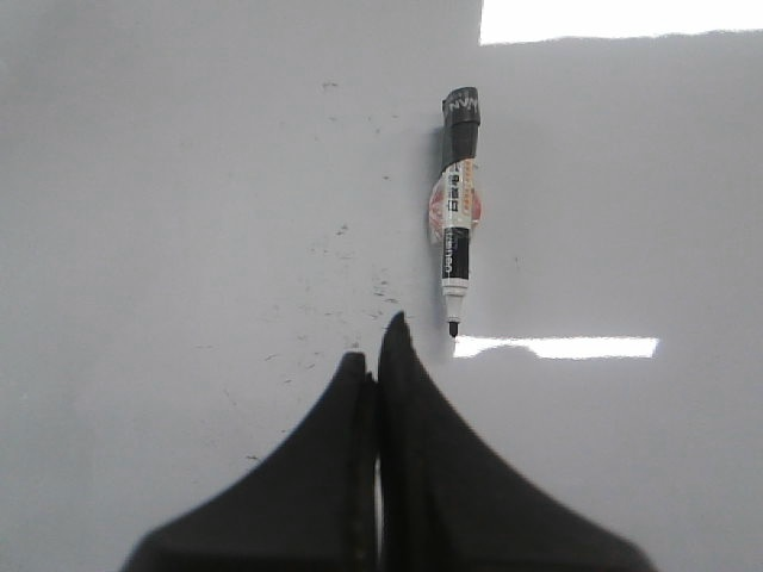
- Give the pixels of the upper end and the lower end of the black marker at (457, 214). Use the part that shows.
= (463, 87) and (452, 336)
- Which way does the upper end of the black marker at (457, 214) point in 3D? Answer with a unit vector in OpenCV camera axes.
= [0.06, -0.99, 0.13]
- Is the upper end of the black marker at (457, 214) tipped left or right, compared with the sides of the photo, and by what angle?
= right by 2 degrees
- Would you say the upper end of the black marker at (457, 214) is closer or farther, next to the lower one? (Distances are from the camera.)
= farther
